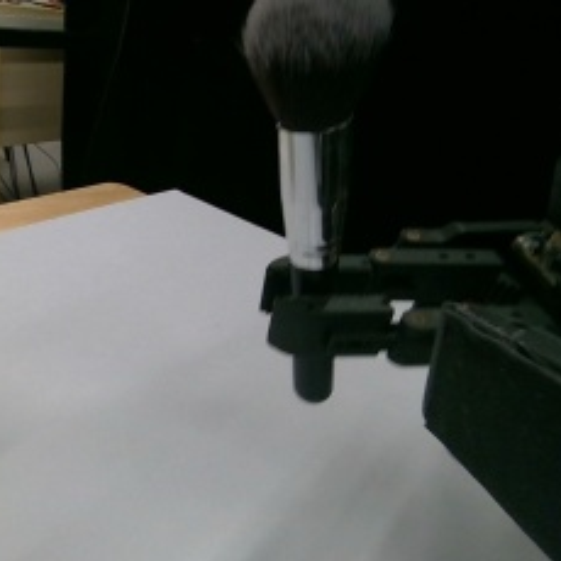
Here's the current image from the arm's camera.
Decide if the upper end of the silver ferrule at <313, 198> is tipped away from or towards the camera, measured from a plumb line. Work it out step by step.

Ends: upper <314, 125>; lower <313, 269>
Axis, lower to upper (right, down, forward): x=-0.03, y=-0.73, z=-0.68
Up: x=0.27, y=-0.87, z=-0.42
Result: towards the camera

